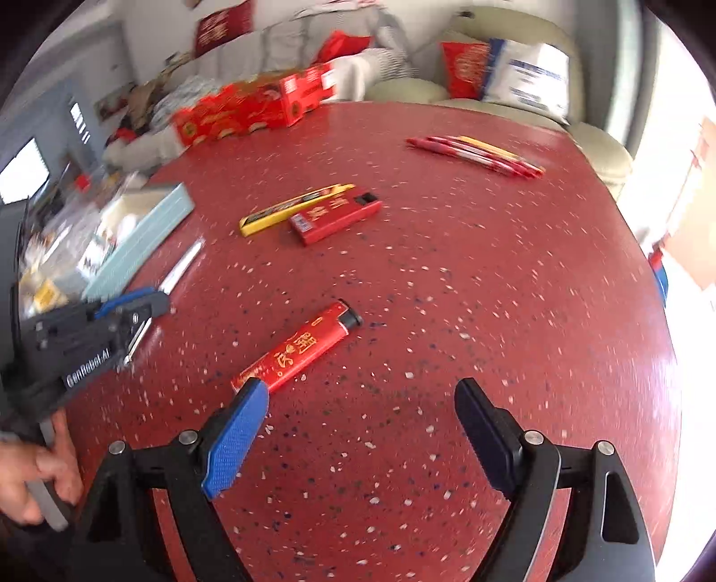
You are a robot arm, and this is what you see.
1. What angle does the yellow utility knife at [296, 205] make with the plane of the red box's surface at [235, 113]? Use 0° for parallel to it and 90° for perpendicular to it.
41°.
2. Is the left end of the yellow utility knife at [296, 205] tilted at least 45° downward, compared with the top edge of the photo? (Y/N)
N
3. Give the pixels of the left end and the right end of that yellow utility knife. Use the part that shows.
[240, 230] and [354, 183]
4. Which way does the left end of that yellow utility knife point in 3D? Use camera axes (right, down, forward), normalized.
(-0.89, 0.42, -0.19)
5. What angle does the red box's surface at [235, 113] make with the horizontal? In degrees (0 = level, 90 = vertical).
88°.
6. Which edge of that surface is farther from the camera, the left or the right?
The left edge.
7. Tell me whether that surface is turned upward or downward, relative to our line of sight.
Downward.
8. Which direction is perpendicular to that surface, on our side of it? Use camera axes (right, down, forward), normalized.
(-0.25, 0.80, -0.55)
